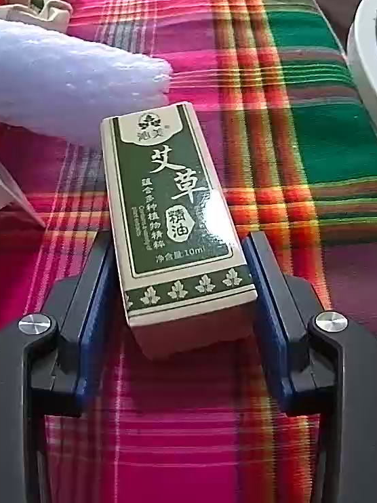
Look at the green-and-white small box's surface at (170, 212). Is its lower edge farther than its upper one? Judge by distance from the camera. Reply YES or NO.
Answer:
NO
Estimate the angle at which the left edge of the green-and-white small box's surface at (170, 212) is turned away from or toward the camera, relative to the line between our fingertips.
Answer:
7 degrees away from the camera
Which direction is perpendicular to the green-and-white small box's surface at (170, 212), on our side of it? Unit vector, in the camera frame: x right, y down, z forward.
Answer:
x=-0.08, y=-0.47, z=-0.88
